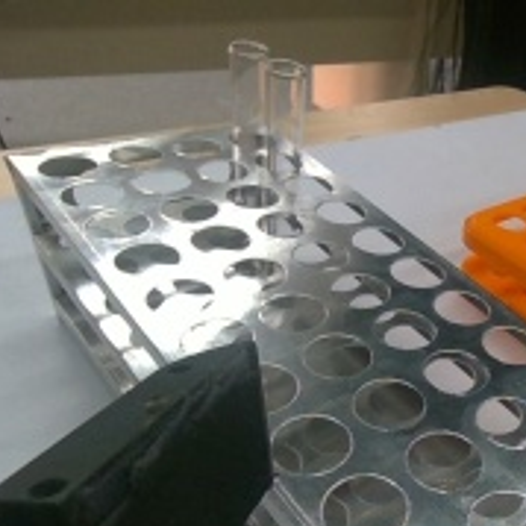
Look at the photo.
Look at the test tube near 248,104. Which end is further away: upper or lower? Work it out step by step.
Ends: lower 247,163; upper 250,41
Axis, upper to lower (right, down, forward): x=-0.05, y=0.80, z=0.60
Result: lower
